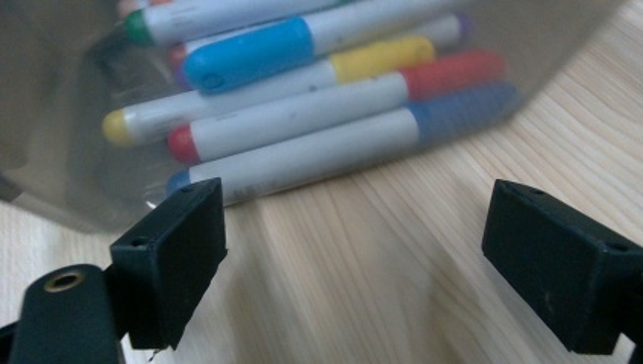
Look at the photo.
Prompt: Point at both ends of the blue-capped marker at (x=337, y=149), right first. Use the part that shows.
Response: (x=520, y=100) and (x=169, y=195)

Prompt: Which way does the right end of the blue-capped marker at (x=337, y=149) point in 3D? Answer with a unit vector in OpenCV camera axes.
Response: x=0.95, y=-0.27, z=0.15

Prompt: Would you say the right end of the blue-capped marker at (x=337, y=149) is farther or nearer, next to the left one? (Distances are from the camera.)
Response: Farther.

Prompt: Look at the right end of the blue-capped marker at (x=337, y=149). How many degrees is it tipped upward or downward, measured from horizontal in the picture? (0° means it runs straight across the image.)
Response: Up by 15 degrees.

